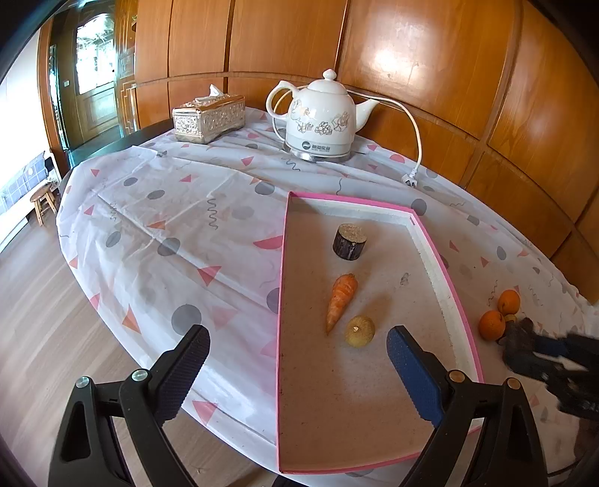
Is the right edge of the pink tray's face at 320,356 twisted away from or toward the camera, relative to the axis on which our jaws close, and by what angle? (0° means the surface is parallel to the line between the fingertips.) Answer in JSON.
{"direction": "away", "degrees": 6}
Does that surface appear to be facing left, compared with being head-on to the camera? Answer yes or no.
No.
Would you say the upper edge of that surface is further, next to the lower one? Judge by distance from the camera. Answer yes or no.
Yes.
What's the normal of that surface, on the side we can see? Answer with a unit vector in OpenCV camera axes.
(0.12, -0.71, -0.70)
